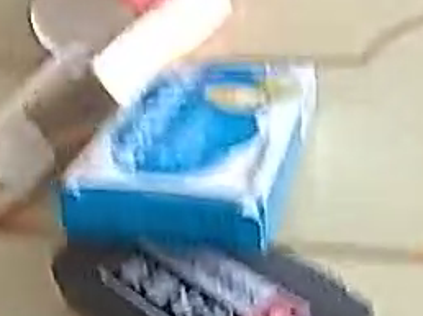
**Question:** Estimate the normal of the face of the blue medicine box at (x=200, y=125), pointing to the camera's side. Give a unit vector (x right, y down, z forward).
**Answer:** (0.01, -0.90, -0.44)

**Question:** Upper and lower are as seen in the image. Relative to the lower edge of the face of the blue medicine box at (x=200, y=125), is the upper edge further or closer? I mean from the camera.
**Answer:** further

